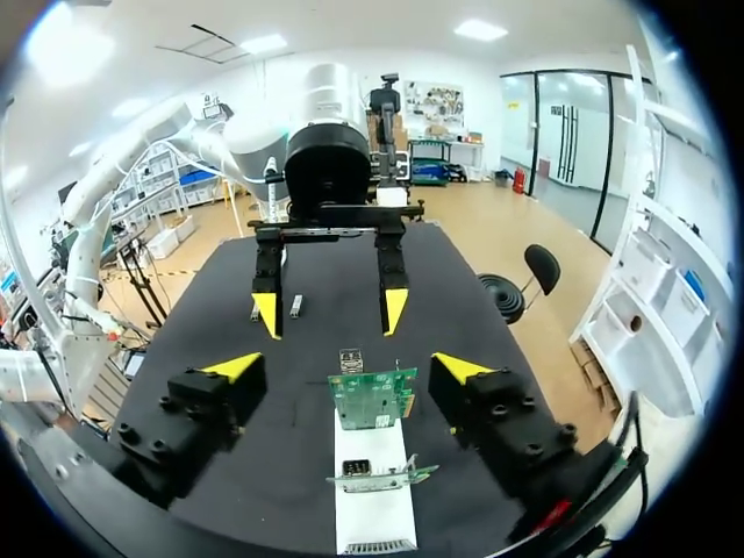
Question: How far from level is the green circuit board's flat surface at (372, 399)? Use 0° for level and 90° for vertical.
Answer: 89 degrees

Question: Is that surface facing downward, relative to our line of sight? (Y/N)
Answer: Y

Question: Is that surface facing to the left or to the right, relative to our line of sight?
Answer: to the right

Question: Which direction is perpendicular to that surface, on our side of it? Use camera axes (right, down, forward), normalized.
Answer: x=0.11, y=0.57, z=-0.81

